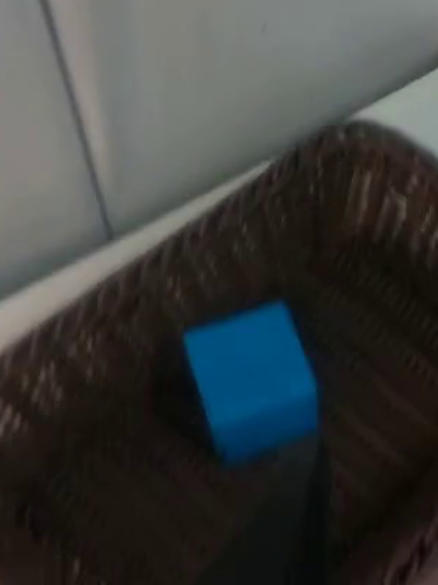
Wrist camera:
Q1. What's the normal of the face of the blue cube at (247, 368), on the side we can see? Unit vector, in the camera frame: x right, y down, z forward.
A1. x=-0.07, y=-0.45, z=-0.89

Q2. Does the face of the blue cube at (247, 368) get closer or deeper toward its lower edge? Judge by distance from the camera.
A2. Closer

